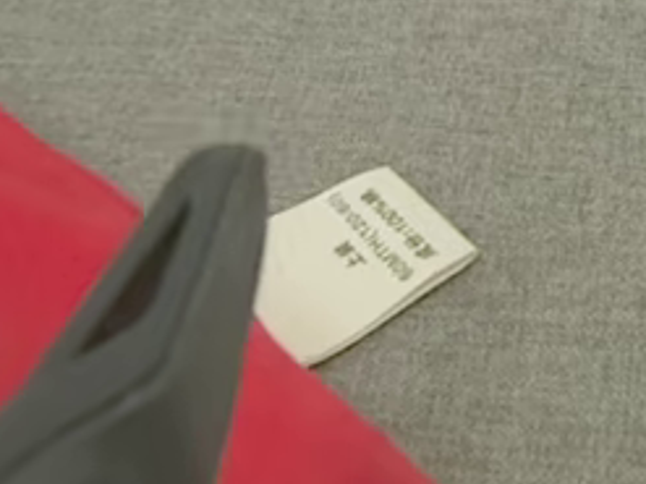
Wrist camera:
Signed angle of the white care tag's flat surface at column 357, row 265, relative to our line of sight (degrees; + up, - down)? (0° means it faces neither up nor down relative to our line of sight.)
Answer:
40
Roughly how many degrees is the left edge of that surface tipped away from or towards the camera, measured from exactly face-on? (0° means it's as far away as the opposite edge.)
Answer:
12° away
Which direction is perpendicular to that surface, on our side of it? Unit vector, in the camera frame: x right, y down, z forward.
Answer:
x=-0.17, y=-0.64, z=-0.74
